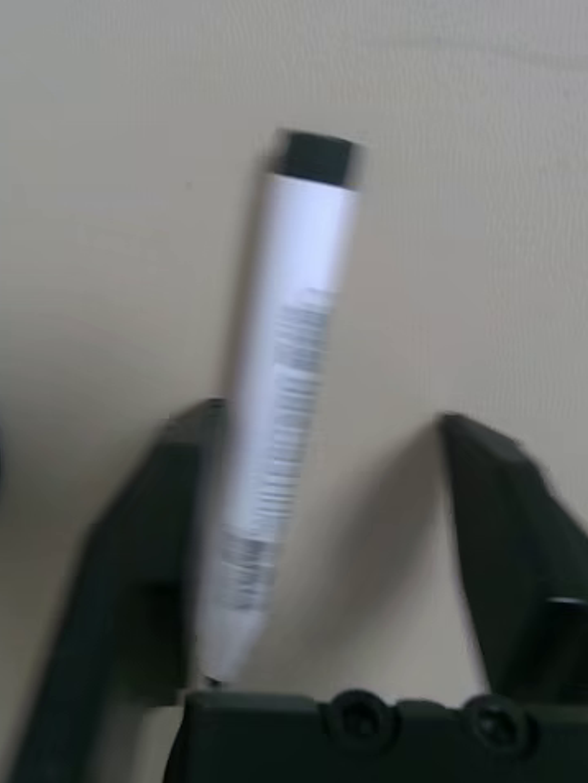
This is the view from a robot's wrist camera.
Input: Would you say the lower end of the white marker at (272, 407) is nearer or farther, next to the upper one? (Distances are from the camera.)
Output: farther
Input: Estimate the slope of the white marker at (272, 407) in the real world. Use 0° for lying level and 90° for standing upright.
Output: 2°
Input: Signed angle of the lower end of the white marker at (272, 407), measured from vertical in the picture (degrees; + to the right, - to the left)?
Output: -11
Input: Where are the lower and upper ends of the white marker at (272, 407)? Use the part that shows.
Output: (217, 681) and (326, 136)
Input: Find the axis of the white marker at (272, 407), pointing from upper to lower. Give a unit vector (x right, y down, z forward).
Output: (-0.19, 0.93, 0.32)
